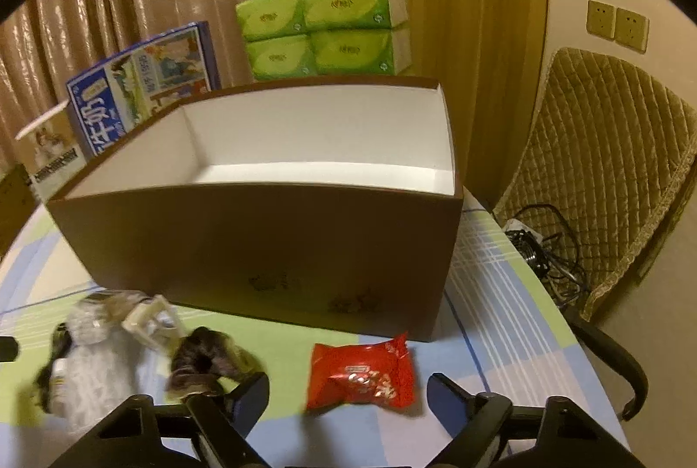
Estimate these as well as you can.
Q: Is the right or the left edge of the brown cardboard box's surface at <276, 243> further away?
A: left
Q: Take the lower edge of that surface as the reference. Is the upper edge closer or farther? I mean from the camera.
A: closer
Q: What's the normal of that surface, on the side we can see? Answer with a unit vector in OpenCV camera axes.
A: (-0.21, 0.63, -0.75)
